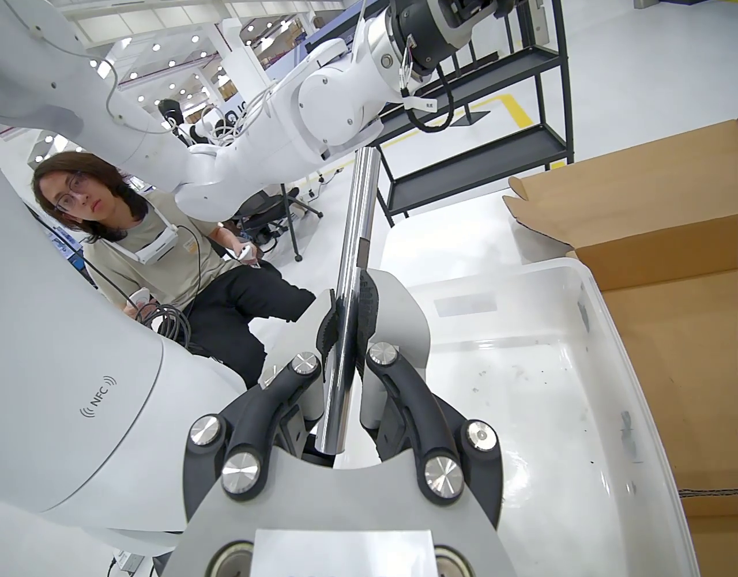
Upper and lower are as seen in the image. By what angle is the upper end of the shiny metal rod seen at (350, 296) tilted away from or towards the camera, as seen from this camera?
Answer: away by 3 degrees
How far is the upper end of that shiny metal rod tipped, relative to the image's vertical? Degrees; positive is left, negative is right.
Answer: -7
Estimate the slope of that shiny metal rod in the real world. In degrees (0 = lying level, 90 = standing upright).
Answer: 32 degrees
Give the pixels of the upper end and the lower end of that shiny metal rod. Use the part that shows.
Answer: (368, 147) and (330, 454)
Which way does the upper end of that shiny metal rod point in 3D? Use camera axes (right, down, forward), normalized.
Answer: x=0.12, y=-0.99, z=0.08
